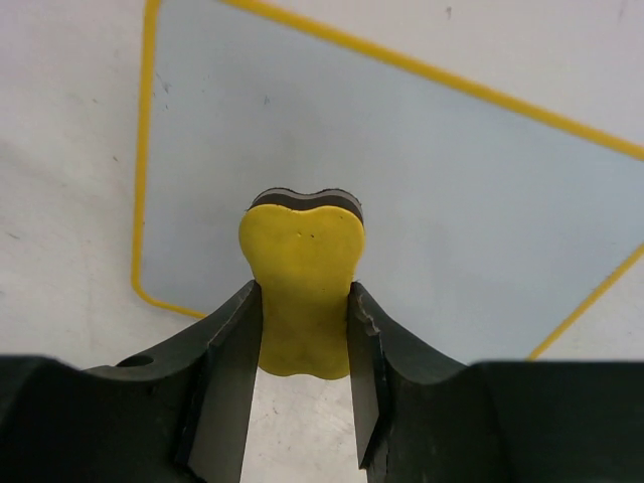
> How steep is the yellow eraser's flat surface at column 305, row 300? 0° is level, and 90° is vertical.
33°
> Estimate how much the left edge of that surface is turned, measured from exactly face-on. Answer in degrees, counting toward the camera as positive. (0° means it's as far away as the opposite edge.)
-7
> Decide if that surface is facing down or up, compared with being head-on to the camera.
Down
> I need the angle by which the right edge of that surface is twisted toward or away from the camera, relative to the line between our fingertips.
3° toward
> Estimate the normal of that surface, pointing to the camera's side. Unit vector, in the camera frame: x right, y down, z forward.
(-0.06, 0.49, -0.87)
